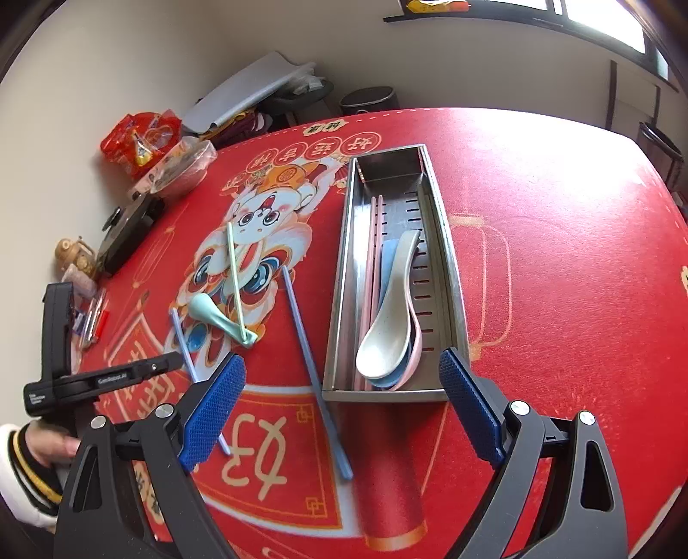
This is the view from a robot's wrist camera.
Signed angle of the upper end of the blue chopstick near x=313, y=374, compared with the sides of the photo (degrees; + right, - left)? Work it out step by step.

Ends: upper x=283, y=265; lower x=348, y=480
Result: -17

